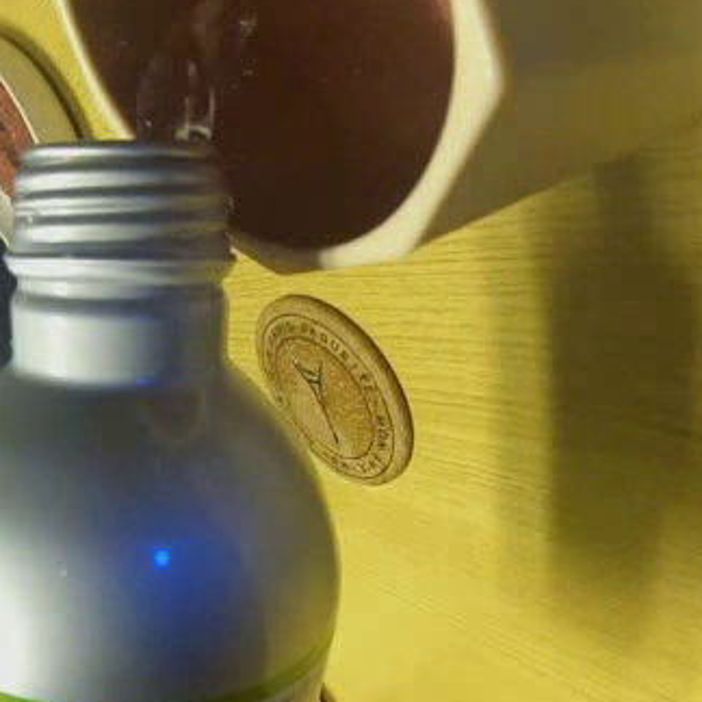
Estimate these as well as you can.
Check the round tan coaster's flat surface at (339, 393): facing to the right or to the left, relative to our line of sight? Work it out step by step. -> Normal (right, down, forward): [-0.71, 0.43, -0.55]
Result: Left
